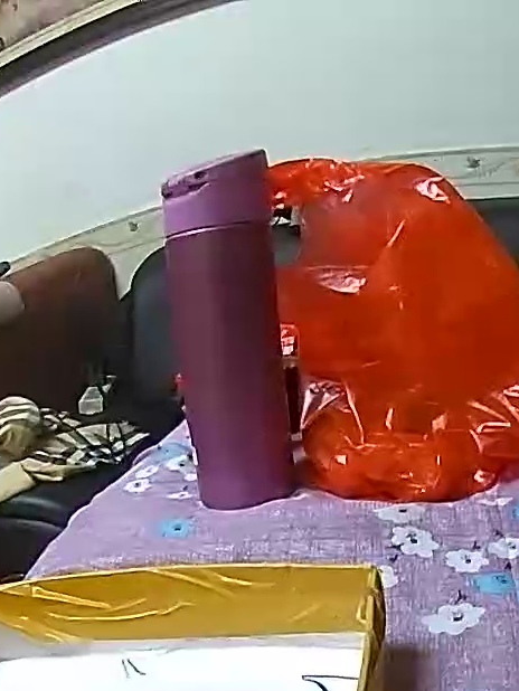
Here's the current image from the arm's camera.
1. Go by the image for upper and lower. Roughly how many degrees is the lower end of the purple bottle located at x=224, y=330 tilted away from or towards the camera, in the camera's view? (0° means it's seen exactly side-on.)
away by 4°
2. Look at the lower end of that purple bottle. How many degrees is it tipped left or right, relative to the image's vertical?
right by 5°
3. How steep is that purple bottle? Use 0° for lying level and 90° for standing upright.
81°
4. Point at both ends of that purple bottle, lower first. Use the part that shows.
x=246, y=507 and x=213, y=156
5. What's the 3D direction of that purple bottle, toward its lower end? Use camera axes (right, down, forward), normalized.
[0.11, 0.99, 0.09]
